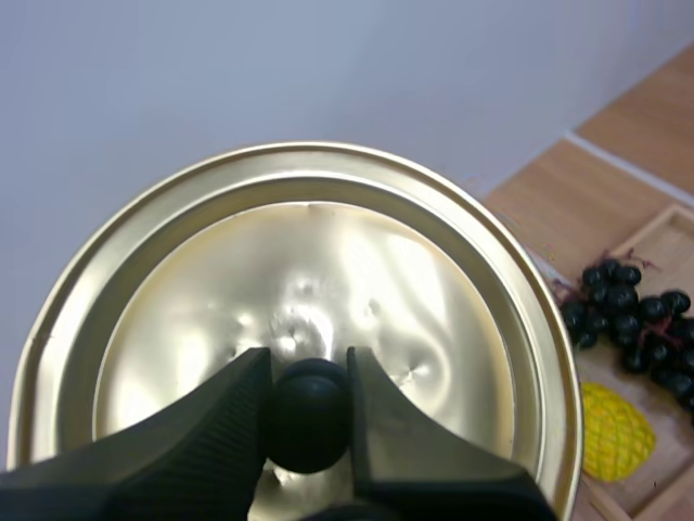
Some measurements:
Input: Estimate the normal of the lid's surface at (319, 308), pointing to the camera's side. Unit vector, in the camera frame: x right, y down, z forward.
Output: [-0.02, -0.14, -0.99]
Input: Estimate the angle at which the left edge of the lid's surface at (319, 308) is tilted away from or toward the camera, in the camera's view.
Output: 5° away from the camera
